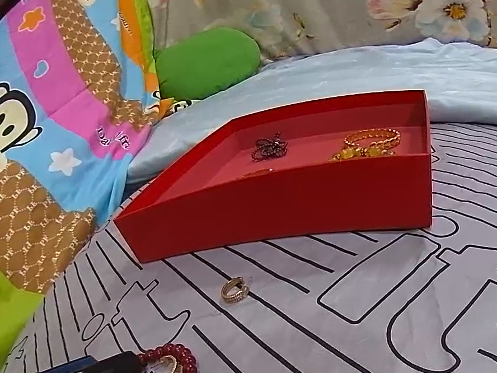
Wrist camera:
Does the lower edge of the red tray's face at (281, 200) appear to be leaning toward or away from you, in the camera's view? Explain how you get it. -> Normal (right, down, forward): [-0.34, 0.48, -0.81]
Result: Away from me
